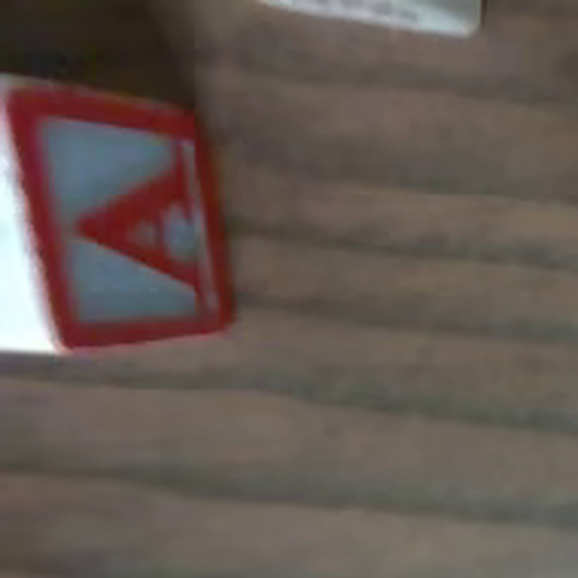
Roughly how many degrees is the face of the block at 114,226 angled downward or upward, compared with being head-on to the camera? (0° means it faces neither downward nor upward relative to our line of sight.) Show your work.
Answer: Normal (right, down, forward): x=0.84, y=0.00, z=-0.54
Result: Up by 2 deg
